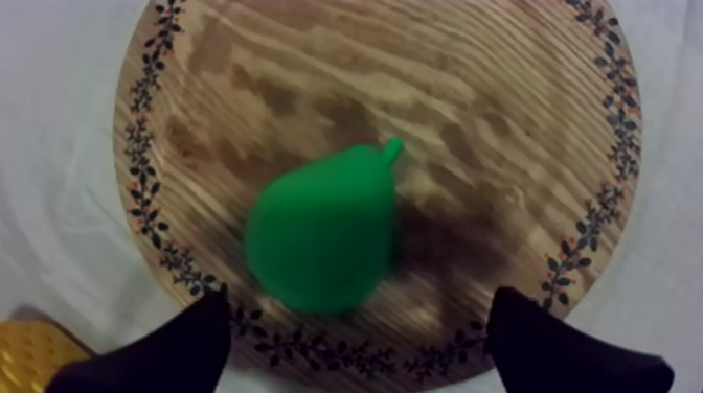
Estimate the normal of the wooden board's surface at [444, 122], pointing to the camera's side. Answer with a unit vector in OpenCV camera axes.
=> (-0.12, 0.06, -0.99)
